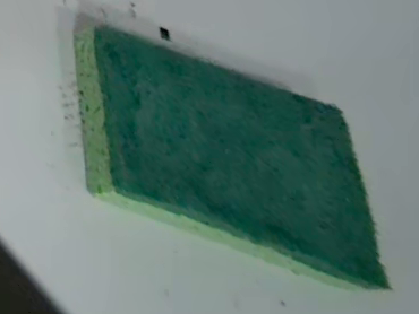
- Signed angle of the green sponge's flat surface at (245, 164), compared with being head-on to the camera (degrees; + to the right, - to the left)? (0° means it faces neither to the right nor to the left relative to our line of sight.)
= 42
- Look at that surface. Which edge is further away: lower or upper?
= upper
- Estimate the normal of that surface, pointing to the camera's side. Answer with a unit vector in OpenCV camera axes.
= x=0.64, y=-0.20, z=-0.74
